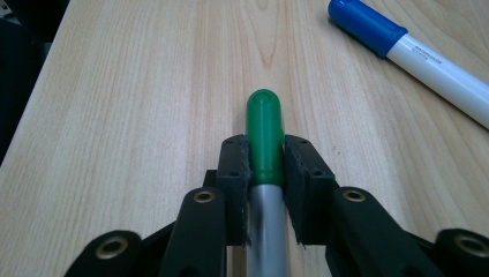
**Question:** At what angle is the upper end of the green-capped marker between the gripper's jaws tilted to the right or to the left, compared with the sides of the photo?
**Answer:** 4 degrees left

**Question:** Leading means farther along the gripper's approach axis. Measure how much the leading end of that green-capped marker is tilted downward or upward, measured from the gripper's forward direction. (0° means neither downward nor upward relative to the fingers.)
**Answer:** 43 degrees up

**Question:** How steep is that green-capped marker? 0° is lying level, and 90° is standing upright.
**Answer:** 3 degrees

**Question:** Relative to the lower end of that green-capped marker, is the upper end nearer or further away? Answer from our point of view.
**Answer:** further away

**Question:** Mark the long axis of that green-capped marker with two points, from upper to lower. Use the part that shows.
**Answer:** (x=261, y=89) and (x=268, y=186)

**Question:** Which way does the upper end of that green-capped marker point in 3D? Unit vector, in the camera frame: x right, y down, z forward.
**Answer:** (-0.02, -0.87, 0.49)

